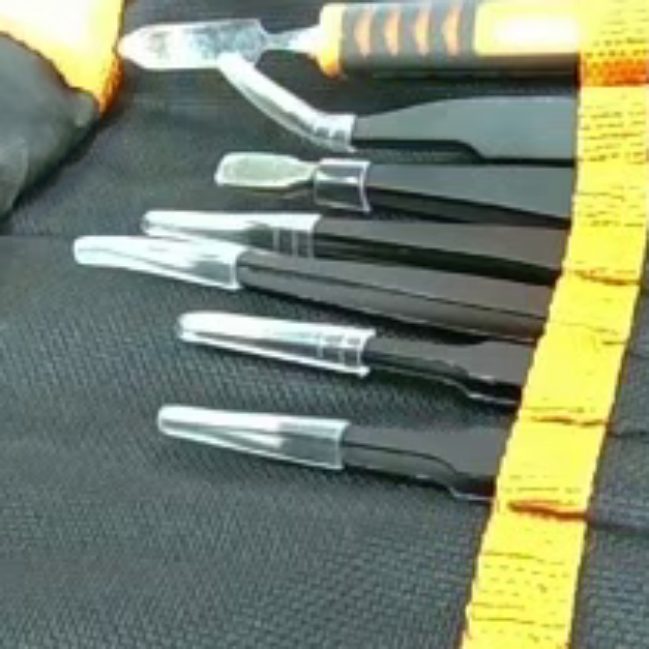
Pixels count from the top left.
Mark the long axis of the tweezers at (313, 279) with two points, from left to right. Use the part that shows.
(76, 241) and (545, 318)

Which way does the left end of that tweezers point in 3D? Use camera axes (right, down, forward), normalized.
x=-0.93, y=-0.16, z=0.33

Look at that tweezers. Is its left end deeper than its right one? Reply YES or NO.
YES

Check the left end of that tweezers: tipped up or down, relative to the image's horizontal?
Up.

